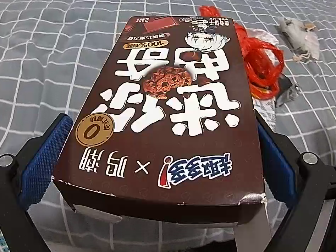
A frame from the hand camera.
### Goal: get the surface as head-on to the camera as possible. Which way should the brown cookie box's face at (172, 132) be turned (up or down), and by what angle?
Turn it down by 34 deg

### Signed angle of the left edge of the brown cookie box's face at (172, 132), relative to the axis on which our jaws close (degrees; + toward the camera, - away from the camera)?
-5

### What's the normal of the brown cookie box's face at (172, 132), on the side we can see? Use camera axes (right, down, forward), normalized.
(-0.04, -0.59, -0.81)

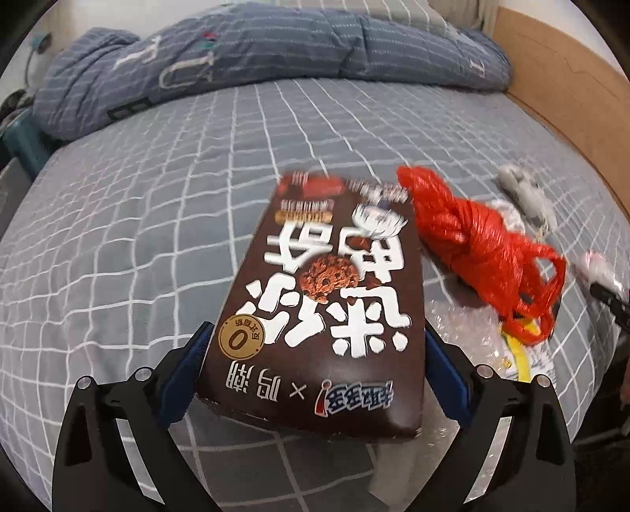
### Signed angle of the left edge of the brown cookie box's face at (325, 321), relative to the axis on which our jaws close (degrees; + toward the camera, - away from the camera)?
-3

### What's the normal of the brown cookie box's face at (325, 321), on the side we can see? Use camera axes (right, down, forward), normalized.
(-0.03, -0.64, -0.77)

